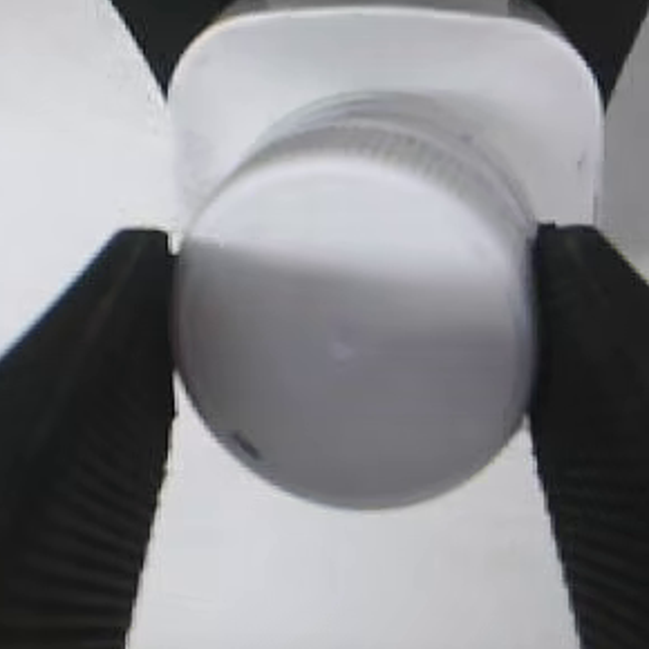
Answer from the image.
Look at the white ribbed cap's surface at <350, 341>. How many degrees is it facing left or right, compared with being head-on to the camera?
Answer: 11 degrees left
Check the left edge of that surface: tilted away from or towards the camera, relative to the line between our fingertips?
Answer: Away from the camera
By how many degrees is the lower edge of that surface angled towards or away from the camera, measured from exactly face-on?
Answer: 25 degrees away from the camera
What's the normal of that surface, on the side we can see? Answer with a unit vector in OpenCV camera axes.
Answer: (-0.20, 0.40, -0.90)
